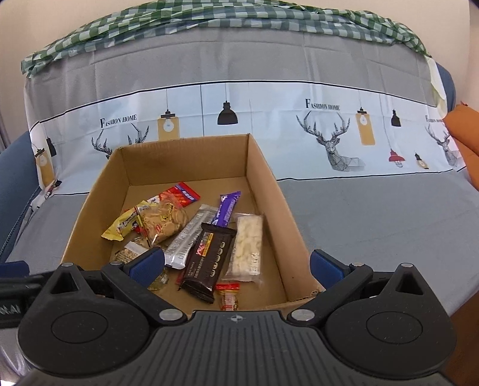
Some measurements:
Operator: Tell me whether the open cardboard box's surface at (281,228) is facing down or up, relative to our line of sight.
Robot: Down.
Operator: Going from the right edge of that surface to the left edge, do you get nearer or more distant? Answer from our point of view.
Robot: More distant.
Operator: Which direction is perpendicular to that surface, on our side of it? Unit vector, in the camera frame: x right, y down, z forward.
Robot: x=-0.98, y=0.07, z=-0.16
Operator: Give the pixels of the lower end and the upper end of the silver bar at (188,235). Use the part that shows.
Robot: (167,267) and (210,203)
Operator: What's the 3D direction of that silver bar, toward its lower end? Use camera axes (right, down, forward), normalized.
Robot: x=-0.24, y=0.45, z=-0.86
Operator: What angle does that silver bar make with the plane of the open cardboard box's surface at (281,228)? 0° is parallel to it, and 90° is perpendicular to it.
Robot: 24°.
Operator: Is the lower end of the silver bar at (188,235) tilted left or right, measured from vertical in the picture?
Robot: Left.
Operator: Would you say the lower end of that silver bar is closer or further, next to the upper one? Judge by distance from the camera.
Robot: Closer.
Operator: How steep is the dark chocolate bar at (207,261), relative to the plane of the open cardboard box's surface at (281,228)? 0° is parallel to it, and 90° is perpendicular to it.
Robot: 24°.
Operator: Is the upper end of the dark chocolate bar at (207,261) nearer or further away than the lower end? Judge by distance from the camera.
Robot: Further away.
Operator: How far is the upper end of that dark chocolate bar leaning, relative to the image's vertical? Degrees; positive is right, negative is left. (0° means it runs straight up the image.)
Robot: 21
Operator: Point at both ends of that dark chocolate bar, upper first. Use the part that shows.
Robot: (221,224) and (193,297)
